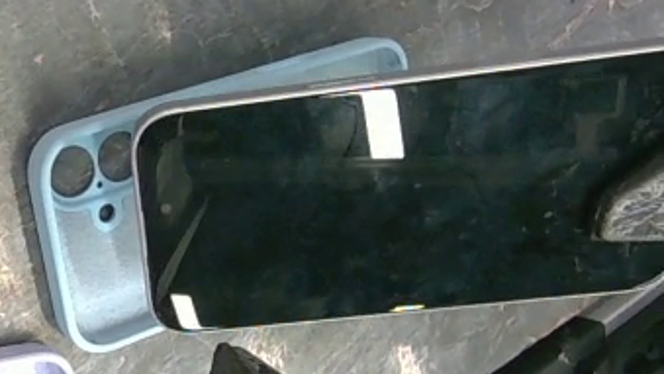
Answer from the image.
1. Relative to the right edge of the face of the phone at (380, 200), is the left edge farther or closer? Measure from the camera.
closer
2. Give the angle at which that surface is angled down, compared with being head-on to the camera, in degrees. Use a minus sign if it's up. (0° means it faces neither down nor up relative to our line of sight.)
23
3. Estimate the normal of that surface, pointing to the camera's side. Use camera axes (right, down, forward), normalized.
x=0.25, y=0.35, z=-0.90
